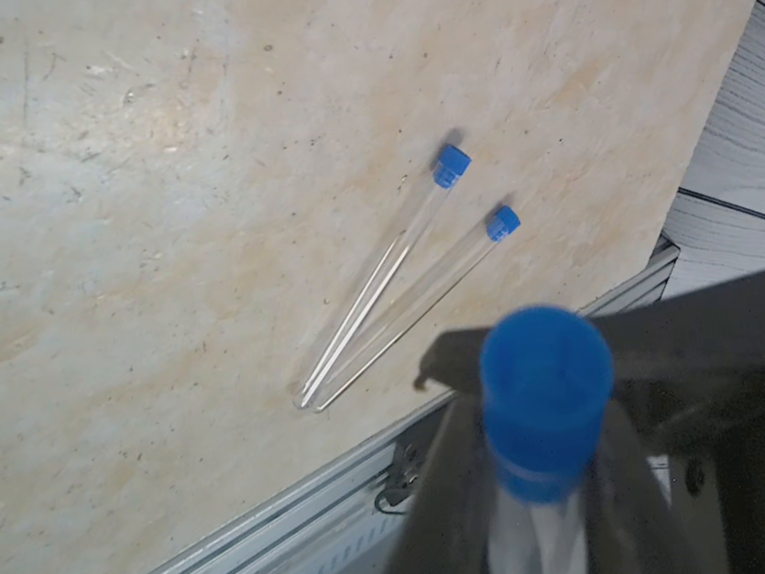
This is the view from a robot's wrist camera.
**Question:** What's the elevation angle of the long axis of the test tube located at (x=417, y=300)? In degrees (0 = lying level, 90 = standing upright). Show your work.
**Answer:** Ends: right (x=512, y=208); left (x=309, y=405)
Axis, left to right (right, down, forward): (0.77, -0.64, 0.06)
Up: (0.57, 0.63, -0.53)
Result: 0 degrees

